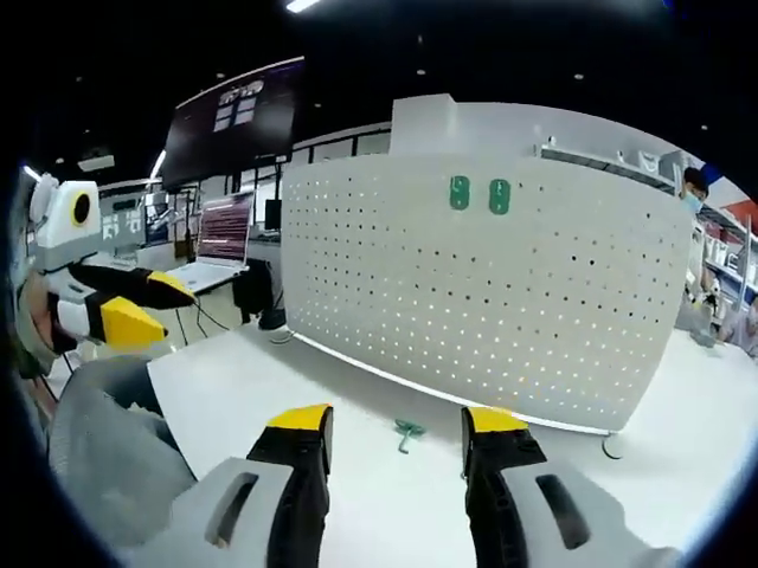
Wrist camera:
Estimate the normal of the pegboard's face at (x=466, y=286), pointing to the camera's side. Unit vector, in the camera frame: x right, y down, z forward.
[-0.54, 0.22, -0.81]
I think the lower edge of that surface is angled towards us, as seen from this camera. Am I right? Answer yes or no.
no
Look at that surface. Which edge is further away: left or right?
left
